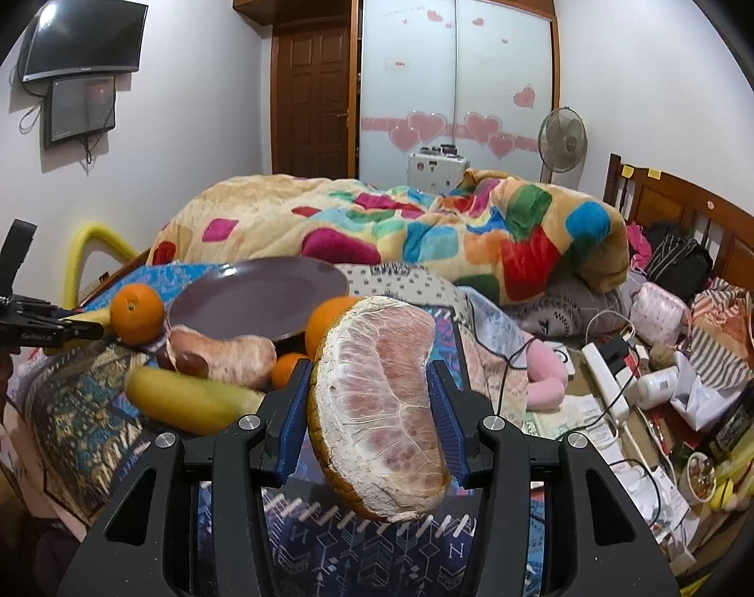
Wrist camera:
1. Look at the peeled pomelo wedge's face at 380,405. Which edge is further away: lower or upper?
upper
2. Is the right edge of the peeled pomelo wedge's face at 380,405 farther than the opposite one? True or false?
true
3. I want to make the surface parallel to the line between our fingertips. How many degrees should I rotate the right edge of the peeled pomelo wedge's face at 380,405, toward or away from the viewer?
turn it toward the viewer by 18°
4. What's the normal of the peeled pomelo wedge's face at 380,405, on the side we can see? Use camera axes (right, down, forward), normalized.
(0.33, -0.73, -0.60)
